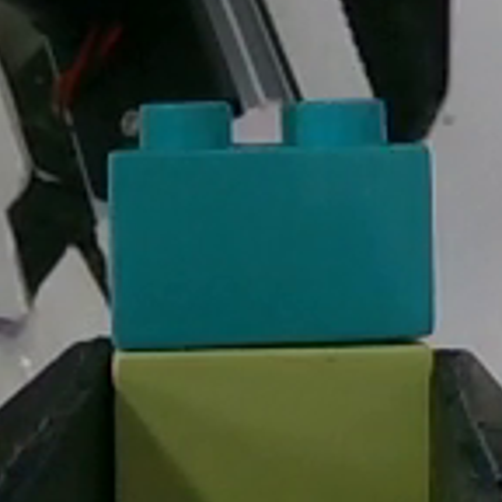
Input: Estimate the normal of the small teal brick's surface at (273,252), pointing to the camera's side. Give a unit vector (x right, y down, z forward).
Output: [0.05, 0.06, -1.00]
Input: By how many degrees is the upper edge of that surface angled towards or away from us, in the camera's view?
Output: towards us by 3 deg
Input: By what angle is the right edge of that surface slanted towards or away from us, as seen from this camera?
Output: away from us by 4 deg
